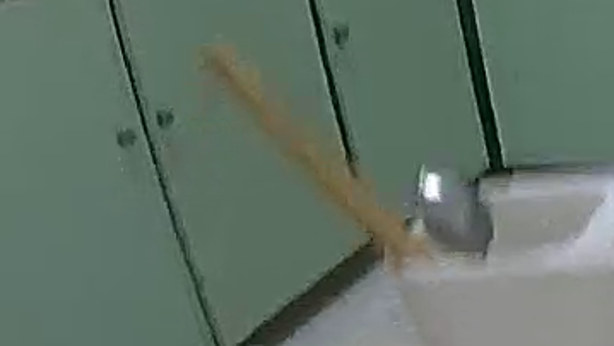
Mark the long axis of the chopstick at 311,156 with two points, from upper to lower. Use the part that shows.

204,46 and 421,265

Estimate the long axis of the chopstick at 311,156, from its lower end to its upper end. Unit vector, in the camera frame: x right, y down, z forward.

[-0.70, -0.68, -0.23]

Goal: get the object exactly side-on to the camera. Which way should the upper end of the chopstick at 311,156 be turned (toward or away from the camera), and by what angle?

turn it away from the camera by 13 degrees

